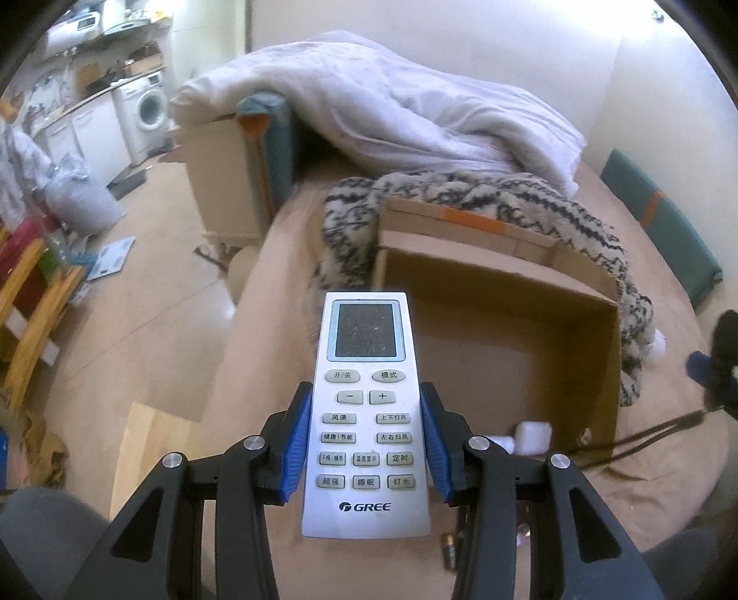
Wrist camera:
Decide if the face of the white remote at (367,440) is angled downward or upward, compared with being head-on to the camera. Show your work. Normal (right, down, forward): [0.01, -0.71, -0.70]
Result: Up.
